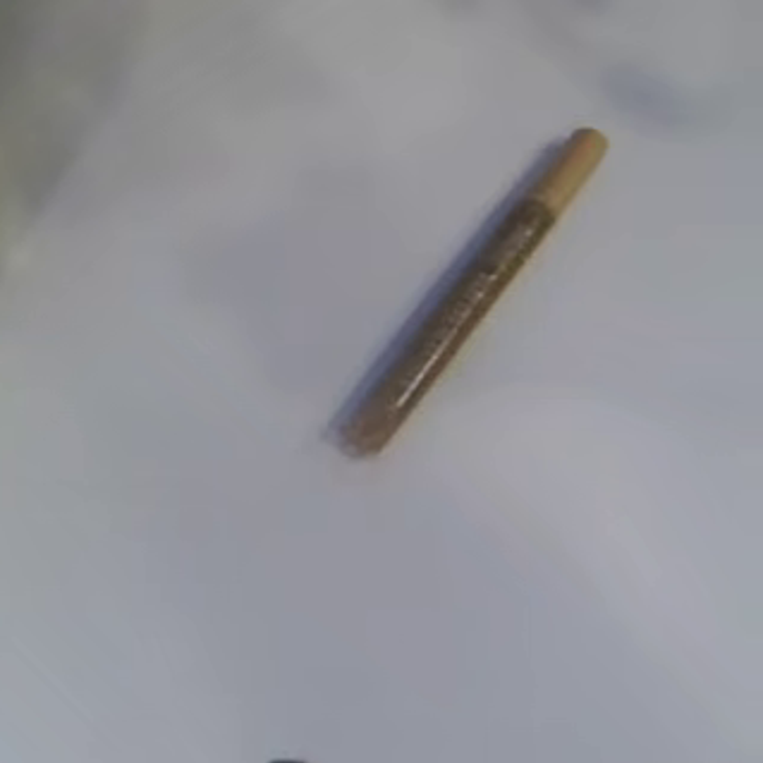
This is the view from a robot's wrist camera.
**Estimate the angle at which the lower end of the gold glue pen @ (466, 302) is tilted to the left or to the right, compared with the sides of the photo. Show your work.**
Ends: lower (348, 452); upper (598, 133)
Result: left by 38°

